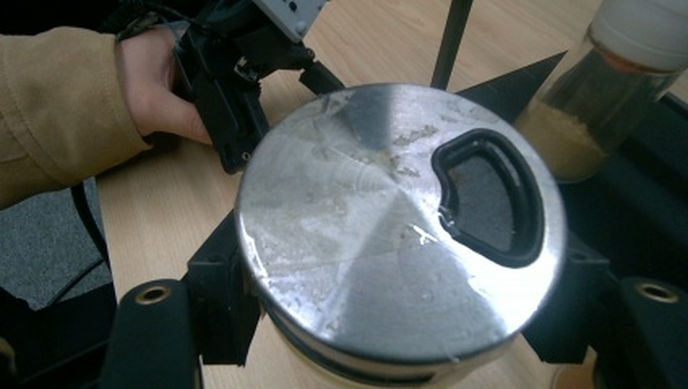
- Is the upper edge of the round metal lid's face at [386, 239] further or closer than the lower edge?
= Further.
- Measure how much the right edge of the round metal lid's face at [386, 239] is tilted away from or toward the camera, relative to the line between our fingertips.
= 1° away.
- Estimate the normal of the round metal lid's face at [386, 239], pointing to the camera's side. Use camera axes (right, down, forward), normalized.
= [0.02, -0.52, -0.85]
